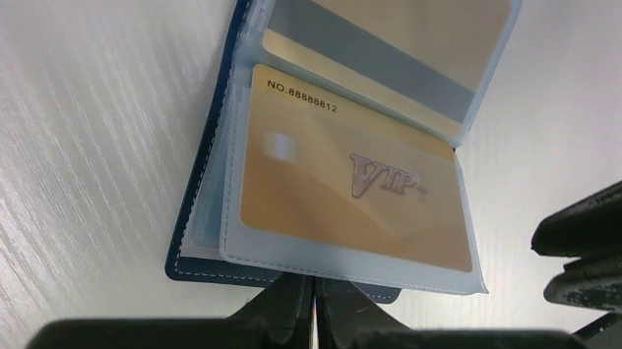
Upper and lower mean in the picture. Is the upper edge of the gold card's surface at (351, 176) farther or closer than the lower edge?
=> farther
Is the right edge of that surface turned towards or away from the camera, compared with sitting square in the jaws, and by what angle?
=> 31° away from the camera
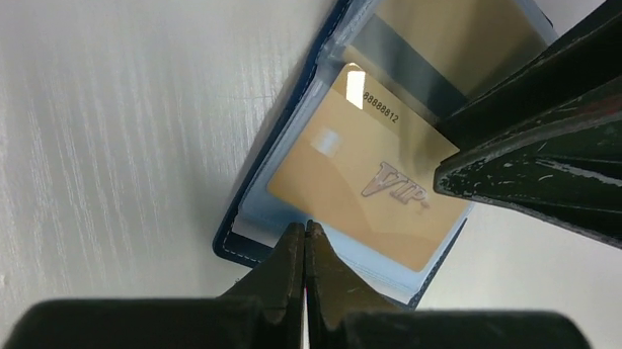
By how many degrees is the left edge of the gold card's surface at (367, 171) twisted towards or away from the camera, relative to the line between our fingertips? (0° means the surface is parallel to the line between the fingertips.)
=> 21° towards the camera
